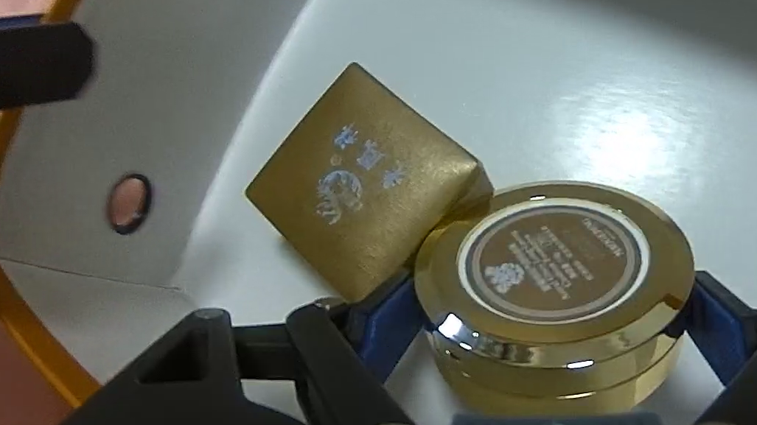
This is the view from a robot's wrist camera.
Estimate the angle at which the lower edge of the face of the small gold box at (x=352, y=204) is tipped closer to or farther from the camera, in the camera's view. closer to the camera by 6°
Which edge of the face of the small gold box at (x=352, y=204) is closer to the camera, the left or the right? the right edge
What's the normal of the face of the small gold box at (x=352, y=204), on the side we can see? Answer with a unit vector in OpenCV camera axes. (-0.45, -0.07, -0.89)
